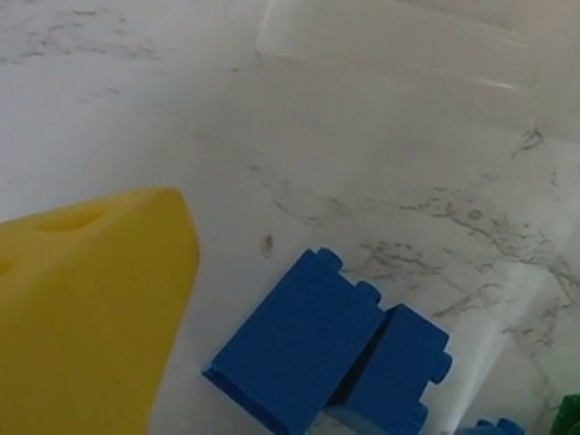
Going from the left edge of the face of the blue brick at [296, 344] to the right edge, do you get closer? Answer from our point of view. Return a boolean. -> False
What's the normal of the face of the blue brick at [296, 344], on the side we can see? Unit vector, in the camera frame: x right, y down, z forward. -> [0.17, -0.24, -0.96]
